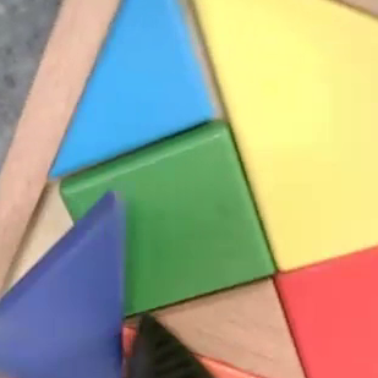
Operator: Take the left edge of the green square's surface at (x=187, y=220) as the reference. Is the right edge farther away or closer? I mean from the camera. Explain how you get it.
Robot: Normal (right, down, forward): (0.17, 0.38, -0.91)
Result: Farther away.
